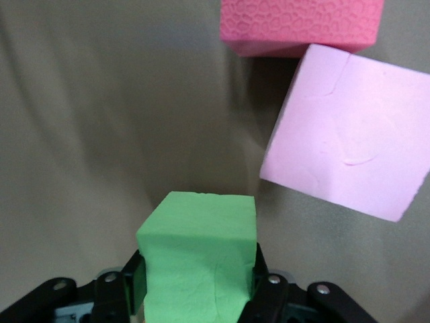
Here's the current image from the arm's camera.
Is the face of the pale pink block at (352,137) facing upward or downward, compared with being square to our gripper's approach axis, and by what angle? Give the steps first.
Normal (right, down, forward): x=-0.22, y=0.25, z=-0.94
Fingers: x=0.01, y=-0.08, z=1.00
Result: Downward by 10°.
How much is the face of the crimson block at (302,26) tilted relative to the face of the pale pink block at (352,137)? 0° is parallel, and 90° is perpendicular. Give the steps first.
Normal (right, down, forward): x=-0.21, y=0.27, z=-0.94
Other normal: x=-0.22, y=0.25, z=-0.94
Result: 1°.
